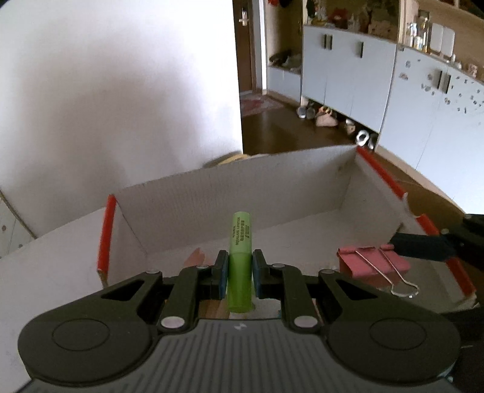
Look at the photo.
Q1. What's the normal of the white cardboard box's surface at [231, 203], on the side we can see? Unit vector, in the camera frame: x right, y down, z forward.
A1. (0.26, 0.64, -0.73)

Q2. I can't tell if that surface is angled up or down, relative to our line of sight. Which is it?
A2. Down

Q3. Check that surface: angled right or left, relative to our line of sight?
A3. Right

